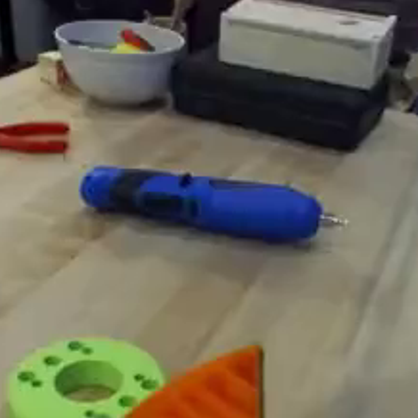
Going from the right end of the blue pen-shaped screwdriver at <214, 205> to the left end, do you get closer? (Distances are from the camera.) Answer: No.
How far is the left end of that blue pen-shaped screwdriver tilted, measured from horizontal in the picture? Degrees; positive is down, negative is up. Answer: -9
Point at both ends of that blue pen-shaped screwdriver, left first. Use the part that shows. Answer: <81, 182> and <343, 226>
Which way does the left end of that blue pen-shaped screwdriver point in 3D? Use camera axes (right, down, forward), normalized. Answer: (-0.96, -0.15, 0.23)
